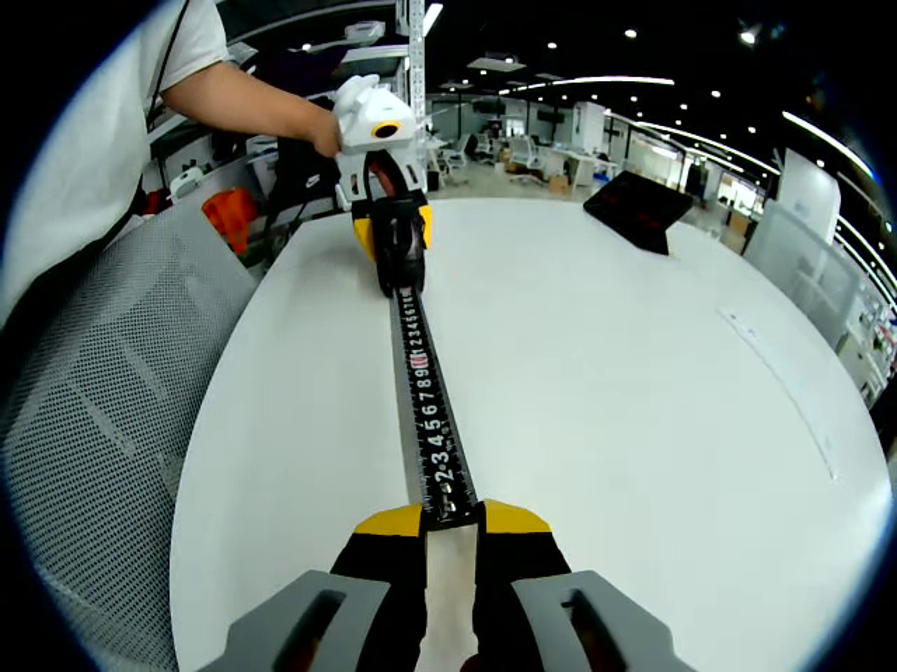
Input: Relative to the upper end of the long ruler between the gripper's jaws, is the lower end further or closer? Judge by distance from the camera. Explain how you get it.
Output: Ends: lower 451,527; upper 402,288
Axis, upper to lower (right, down, forward): [0.20, 0.56, -0.81]
Result: closer
